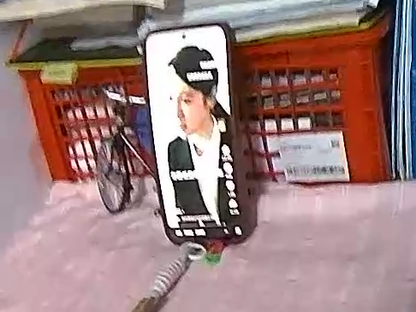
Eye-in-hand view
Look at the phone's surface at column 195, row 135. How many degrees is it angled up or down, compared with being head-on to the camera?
14 deg down.
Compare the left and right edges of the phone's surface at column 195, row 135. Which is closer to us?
Right.
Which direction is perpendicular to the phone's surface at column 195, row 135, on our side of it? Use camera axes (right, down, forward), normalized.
(-0.40, 0.25, -0.88)
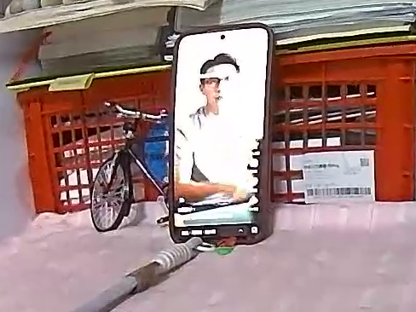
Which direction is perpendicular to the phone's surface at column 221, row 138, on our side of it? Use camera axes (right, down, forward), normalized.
(-0.34, -0.05, -0.94)
